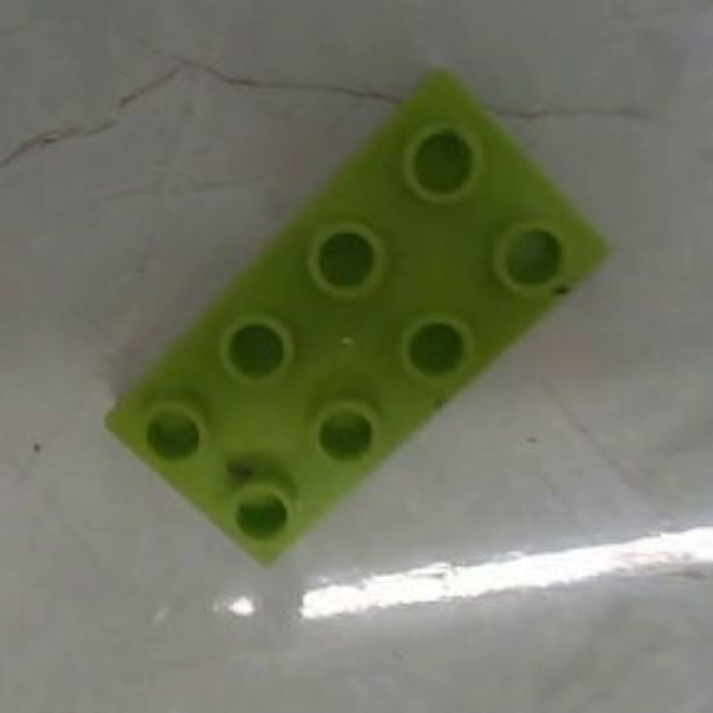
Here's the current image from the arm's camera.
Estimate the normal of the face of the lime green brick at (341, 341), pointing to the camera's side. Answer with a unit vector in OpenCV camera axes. (-0.01, 0.21, -0.98)
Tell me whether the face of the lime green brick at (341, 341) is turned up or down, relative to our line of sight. Down.
